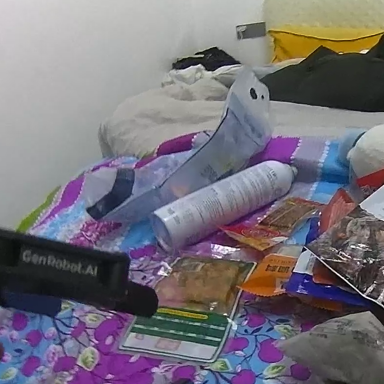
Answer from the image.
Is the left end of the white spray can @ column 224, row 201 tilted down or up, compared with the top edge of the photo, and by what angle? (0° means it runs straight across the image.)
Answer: 28 degrees down
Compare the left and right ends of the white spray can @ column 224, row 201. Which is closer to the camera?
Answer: Left
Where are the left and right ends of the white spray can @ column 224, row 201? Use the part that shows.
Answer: column 157, row 239 and column 294, row 167
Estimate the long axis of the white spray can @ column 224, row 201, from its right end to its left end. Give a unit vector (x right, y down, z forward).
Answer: x=-0.81, y=0.39, z=-0.43
